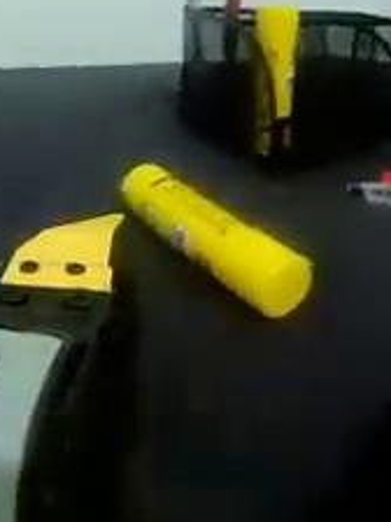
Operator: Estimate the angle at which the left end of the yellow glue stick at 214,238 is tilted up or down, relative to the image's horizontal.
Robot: Up by 36 degrees
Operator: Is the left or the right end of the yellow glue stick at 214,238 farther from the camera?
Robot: Left
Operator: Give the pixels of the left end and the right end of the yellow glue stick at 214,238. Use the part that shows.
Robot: 129,172 and 304,298
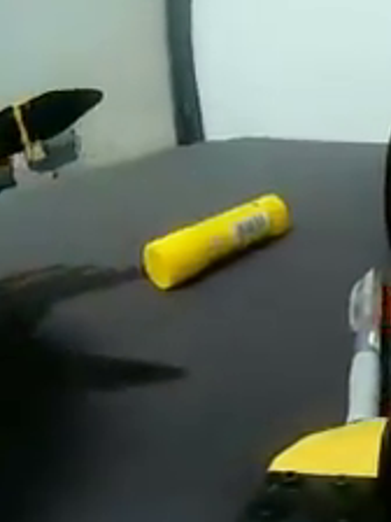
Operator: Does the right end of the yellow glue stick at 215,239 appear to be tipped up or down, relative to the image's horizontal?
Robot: Up
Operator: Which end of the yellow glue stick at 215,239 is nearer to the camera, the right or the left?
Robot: Left
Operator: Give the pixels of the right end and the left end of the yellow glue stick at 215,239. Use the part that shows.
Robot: 285,207 and 145,272
